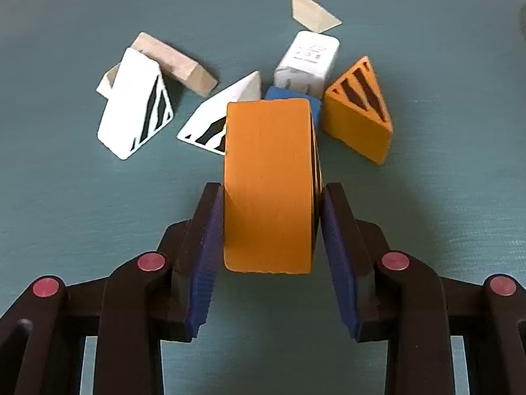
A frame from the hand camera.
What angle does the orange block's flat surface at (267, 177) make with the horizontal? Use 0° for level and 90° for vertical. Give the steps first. Normal (right, down, forward): (-0.37, 0.06, -0.93)
Up: (-0.05, -0.49, -0.87)
Result: 37°
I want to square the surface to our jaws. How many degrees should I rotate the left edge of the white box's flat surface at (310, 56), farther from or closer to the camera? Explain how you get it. Normal (right, down, forward): (0.01, -0.50, -0.87)
Line between the fingertips: (1.00, 0.01, -0.03)
Result: turn it farther from the camera by 1°
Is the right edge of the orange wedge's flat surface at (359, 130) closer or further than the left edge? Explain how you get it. Normal (right, down, forward): (-0.67, 0.65, -0.36)
Result: closer
